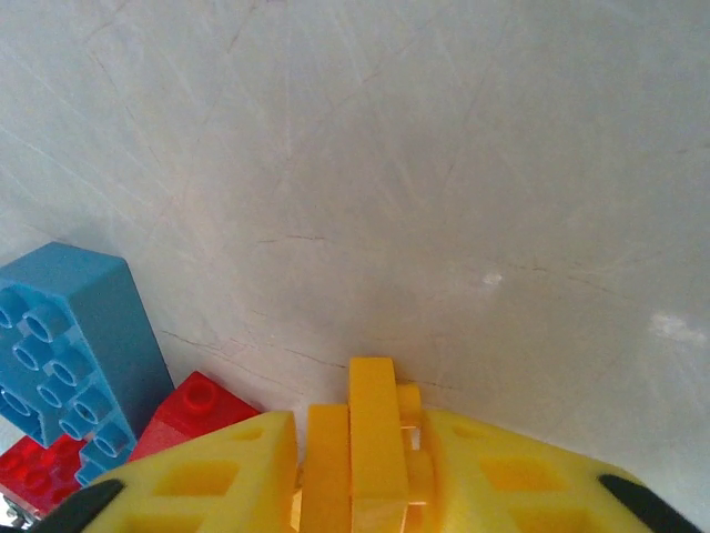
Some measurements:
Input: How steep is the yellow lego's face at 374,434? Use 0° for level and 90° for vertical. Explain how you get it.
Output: Normal (right, down, forward): (-0.07, -0.81, -0.58)
Up: (-0.40, 0.51, -0.76)
Result: 87 deg
